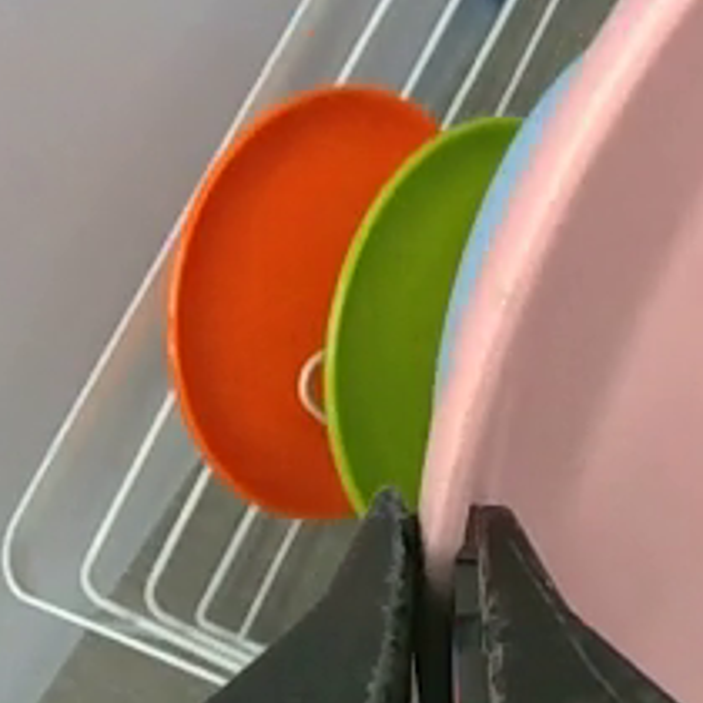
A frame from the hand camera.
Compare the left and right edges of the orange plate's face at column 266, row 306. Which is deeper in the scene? The right edge.
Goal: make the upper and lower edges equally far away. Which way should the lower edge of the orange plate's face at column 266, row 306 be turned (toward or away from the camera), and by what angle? Turn it 6° toward the camera.
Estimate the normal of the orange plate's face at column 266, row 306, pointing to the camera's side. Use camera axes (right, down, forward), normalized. [0.55, 0.12, -0.82]
